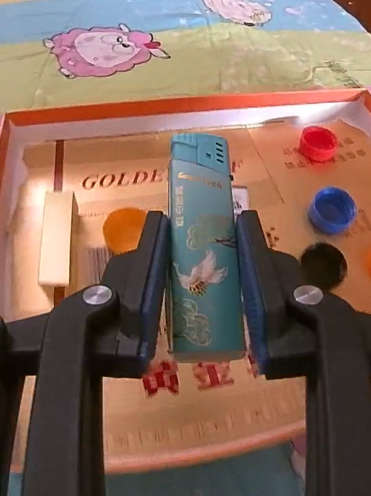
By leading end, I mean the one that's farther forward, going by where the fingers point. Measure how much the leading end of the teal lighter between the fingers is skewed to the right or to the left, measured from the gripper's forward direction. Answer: To the left by 3 deg
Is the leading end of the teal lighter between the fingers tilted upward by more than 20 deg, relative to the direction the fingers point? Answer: Yes
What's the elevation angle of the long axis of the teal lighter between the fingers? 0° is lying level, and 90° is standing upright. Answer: 7 deg
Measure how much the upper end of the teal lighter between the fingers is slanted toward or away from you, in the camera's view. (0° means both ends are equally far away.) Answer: Away from me by 25 deg
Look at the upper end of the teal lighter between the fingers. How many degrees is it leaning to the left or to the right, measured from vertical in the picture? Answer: To the left by 3 deg
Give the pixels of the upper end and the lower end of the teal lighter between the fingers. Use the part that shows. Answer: <198, 133> and <209, 361>
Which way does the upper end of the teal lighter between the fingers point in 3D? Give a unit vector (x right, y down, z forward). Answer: x=-0.02, y=-0.92, z=0.39
